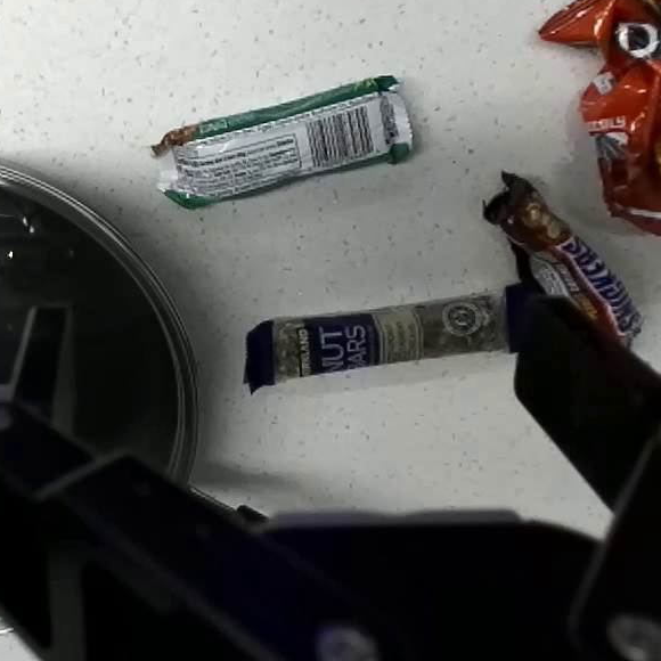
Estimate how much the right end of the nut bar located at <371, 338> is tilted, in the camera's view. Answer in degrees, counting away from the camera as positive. 10
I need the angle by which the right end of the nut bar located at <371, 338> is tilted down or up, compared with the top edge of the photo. 8 degrees up
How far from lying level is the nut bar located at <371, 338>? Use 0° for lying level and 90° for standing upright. 1 degree
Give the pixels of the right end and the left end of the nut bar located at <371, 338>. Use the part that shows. <511, 317> and <241, 357>
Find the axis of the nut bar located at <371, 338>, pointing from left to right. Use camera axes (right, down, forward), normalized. x=0.98, y=-0.16, z=0.13
